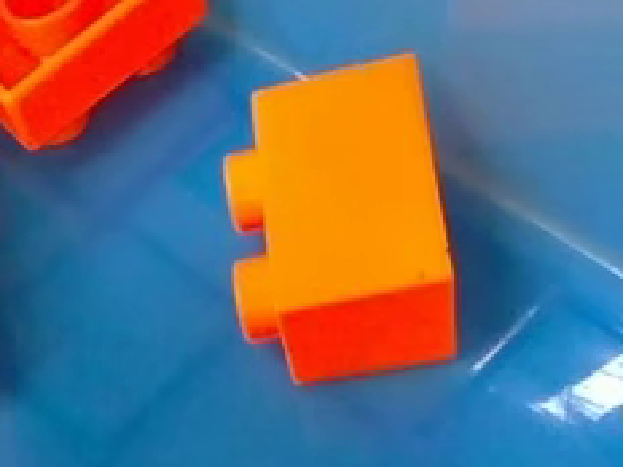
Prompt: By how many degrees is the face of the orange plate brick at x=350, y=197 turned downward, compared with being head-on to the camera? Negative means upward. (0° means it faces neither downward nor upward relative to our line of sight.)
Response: -38

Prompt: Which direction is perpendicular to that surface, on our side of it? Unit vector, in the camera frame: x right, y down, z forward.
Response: (-0.11, -0.59, -0.80)

